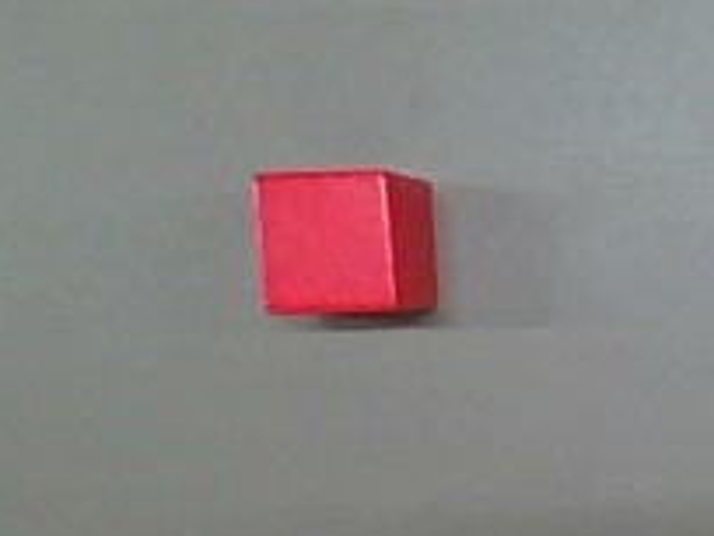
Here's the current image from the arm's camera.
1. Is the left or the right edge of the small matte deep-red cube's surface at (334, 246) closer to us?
right
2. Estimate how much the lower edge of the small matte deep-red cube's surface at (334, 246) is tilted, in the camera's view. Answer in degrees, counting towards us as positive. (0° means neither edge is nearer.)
1
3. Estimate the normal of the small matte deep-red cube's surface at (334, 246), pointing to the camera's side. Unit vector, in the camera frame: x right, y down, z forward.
x=-0.35, y=0.00, z=-0.94
